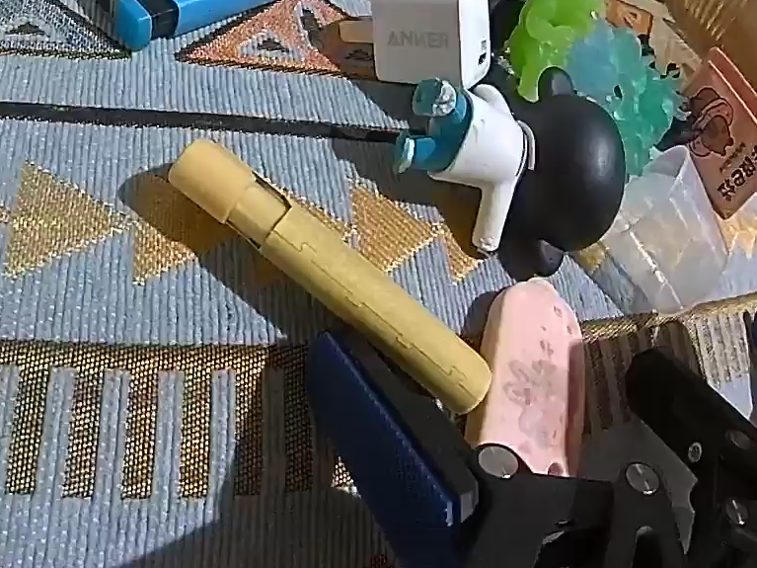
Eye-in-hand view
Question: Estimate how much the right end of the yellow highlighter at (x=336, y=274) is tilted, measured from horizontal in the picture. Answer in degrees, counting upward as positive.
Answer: -39

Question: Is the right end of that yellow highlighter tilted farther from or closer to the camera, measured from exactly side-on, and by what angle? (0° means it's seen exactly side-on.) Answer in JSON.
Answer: {"direction": "farther", "degrees": 4}

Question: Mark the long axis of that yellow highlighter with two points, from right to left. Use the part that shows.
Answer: (x=485, y=397) and (x=180, y=153)

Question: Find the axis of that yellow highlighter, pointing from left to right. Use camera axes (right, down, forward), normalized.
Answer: [0.78, 0.61, 0.13]

